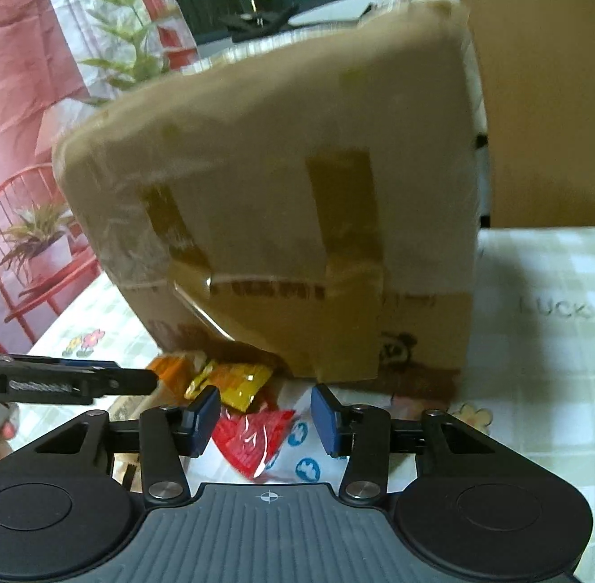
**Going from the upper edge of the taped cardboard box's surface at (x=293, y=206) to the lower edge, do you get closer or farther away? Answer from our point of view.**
farther away

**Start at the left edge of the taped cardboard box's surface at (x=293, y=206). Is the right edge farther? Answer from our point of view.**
nope

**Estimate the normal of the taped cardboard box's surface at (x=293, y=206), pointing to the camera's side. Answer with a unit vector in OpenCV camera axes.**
[-0.34, 0.65, -0.68]

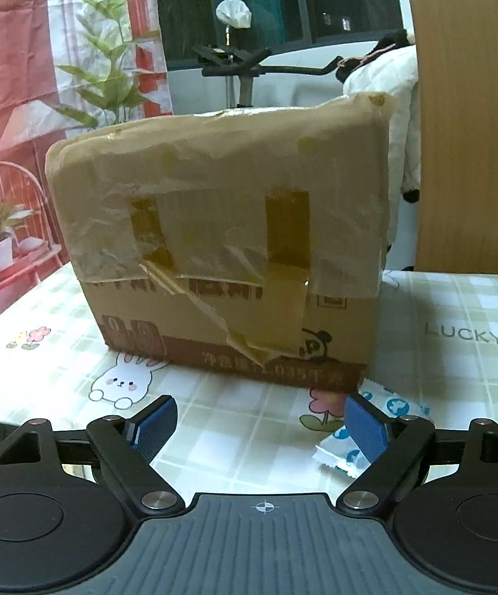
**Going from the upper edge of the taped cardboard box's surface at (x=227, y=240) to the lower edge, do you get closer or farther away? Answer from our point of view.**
farther away

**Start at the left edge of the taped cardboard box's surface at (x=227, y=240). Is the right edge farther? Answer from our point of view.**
nope

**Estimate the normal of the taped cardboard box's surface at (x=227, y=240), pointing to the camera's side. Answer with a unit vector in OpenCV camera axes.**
[-0.35, 0.54, -0.76]

